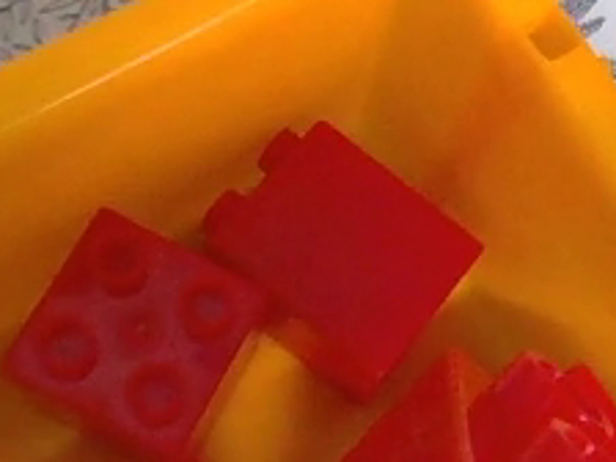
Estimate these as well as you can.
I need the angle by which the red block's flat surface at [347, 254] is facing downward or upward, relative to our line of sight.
upward by 16 deg
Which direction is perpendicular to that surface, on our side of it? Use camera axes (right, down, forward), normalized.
(0.07, -0.30, -0.95)
